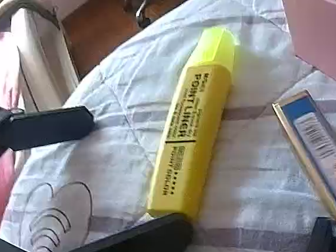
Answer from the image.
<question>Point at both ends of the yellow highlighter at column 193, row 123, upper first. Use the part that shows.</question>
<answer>column 222, row 27 and column 172, row 220</answer>
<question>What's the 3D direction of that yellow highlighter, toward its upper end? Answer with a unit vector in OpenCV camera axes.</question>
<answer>x=0.25, y=-0.81, z=0.52</answer>
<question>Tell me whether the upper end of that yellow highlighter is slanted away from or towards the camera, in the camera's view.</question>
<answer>Away</answer>
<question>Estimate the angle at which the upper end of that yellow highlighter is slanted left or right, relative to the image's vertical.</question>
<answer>Right by 15 deg</answer>
